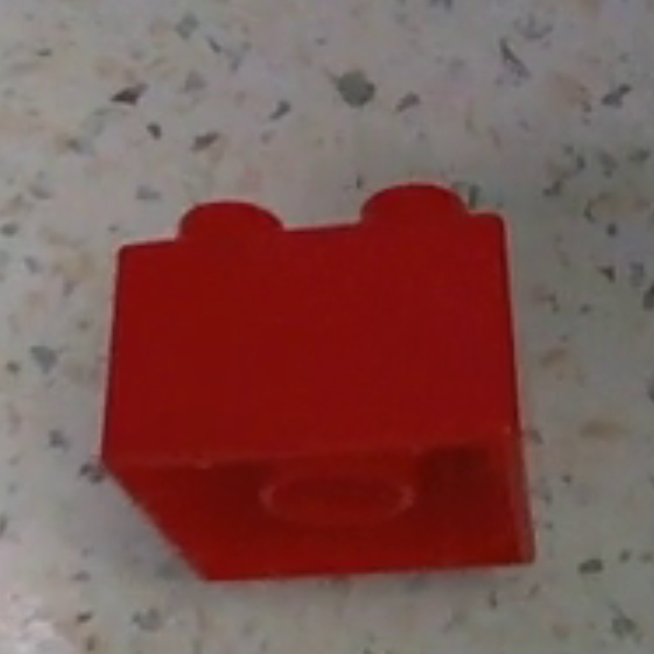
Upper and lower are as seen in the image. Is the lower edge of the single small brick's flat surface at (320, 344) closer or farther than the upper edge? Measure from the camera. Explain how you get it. Normal (right, down, forward): [-0.15, -0.42, -0.89]
Result: Closer.
